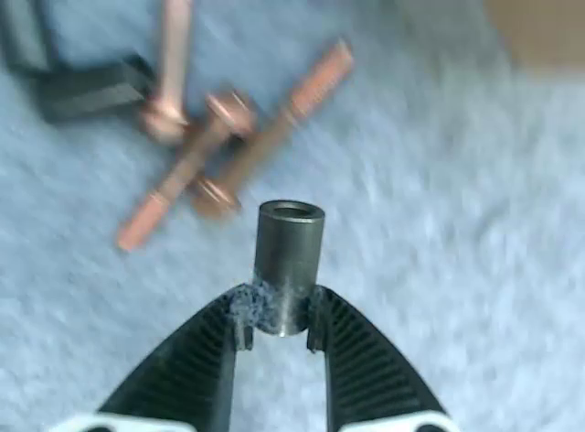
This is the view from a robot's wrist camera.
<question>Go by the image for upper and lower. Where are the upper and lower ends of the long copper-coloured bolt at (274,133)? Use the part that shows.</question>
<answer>(350,48) and (201,213)</answer>
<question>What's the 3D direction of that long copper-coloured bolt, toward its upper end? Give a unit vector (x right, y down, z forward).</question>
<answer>[0.68, -0.72, -0.11]</answer>
